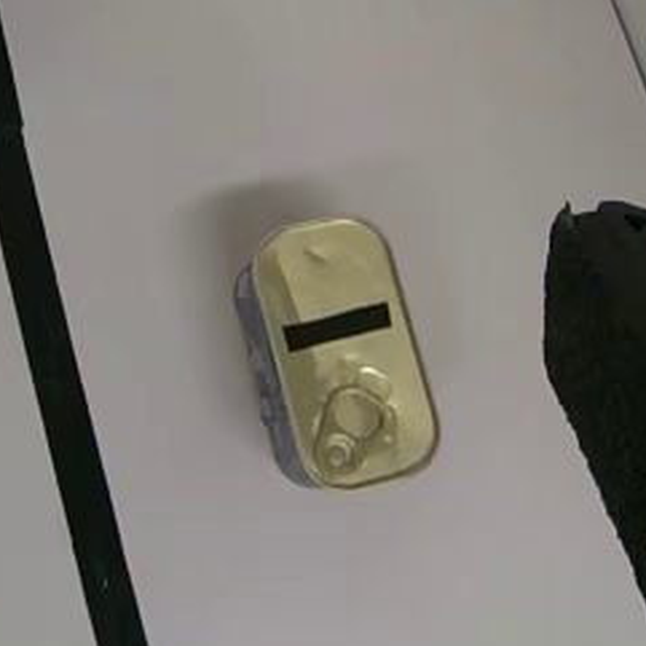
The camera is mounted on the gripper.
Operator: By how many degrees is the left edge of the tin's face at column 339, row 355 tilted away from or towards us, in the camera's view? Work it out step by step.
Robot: Normal (right, down, forward): [0.26, -0.16, -0.95]
Result: towards by 16 deg
